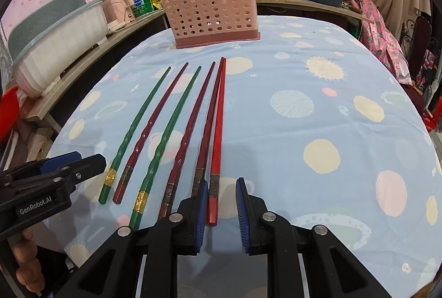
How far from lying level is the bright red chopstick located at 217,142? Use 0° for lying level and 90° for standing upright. 1°.
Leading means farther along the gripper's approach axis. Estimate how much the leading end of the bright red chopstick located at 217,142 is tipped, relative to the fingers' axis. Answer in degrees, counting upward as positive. 39
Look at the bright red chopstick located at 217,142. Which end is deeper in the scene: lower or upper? The upper end.
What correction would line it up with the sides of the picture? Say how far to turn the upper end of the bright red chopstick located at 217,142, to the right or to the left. Turn it to the left by 4°.
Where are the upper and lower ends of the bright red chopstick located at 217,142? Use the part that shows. 223,57 and 211,226
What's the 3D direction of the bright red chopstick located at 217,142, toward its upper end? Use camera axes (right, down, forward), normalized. [0.04, -0.82, 0.56]
